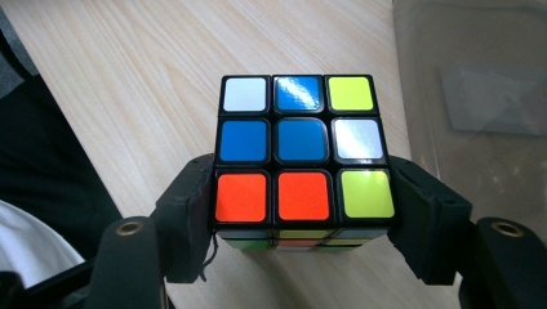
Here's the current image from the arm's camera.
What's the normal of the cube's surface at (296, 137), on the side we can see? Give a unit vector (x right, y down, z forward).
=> [-0.01, -0.43, -0.90]
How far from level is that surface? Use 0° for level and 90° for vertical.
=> 1°
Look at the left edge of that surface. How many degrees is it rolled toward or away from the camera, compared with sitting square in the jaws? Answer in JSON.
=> {"direction": "away", "degrees": 1}
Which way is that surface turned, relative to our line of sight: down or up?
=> up
